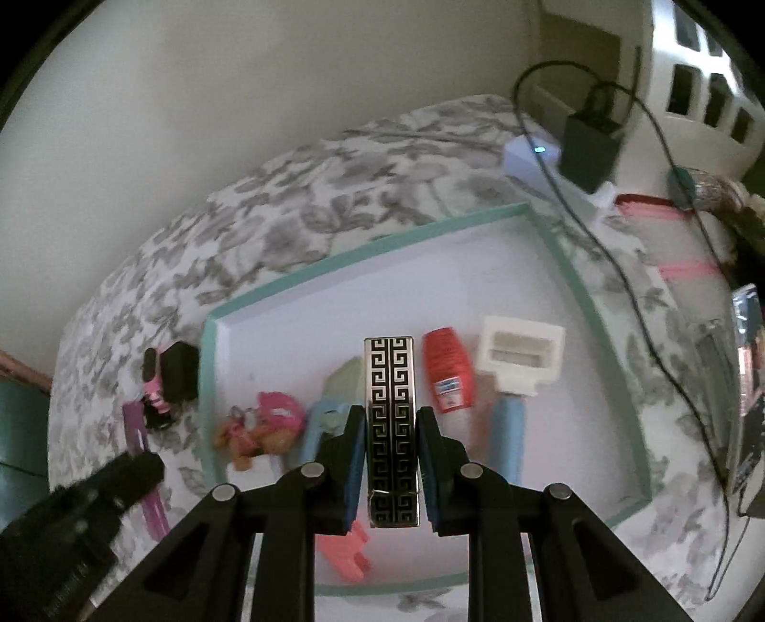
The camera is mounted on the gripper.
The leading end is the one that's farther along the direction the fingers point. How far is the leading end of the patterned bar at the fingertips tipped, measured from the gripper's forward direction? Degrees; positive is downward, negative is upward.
-59

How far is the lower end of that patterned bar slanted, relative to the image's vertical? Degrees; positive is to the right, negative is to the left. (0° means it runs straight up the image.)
-1

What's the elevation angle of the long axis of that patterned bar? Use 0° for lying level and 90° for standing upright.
5 degrees

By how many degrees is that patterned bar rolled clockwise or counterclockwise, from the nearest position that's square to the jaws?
1 degree clockwise

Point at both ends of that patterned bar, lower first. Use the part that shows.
(388, 527) and (391, 337)

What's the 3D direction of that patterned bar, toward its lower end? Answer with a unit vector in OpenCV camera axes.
x=-0.02, y=0.93, z=-0.37

